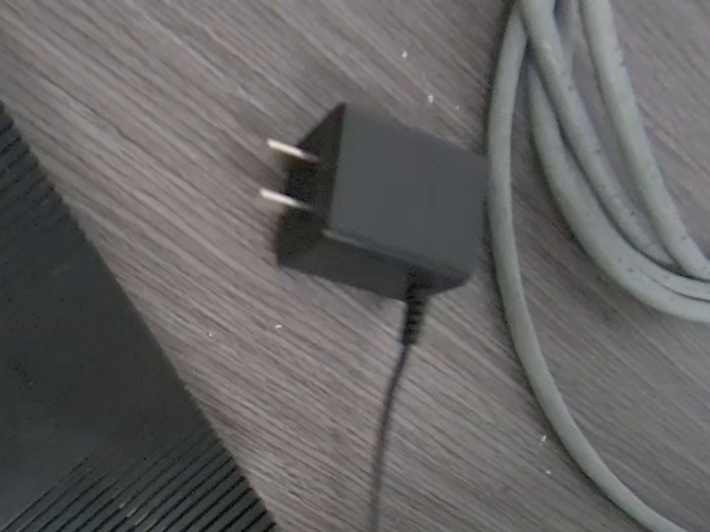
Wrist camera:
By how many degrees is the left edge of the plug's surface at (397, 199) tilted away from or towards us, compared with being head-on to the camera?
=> 39 degrees towards.
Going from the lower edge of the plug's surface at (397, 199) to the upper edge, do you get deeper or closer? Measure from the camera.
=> Deeper.
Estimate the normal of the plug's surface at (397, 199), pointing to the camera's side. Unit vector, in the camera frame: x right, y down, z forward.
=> x=0.58, y=-0.08, z=-0.81
